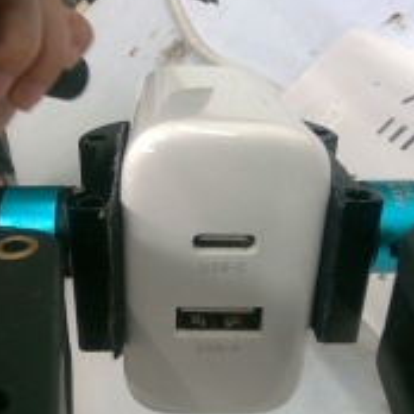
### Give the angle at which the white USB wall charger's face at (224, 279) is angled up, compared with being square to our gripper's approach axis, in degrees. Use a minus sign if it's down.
-2

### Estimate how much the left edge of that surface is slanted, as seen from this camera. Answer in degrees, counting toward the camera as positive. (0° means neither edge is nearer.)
5

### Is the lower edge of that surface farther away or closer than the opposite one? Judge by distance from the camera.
farther away

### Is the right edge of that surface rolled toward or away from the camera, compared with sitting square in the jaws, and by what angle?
2 deg toward the camera

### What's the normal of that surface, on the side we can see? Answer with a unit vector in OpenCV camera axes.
(0.05, 0.36, -0.93)

